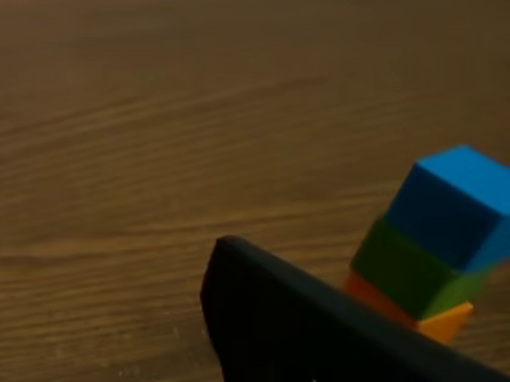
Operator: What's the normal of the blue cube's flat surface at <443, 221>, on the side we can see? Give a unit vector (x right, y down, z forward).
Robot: [-0.56, 0.23, -0.80]
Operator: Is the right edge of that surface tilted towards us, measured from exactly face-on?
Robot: yes
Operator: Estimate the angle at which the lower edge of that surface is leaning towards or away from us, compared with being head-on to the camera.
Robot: away by 16°
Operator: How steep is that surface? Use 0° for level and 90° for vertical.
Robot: 83°
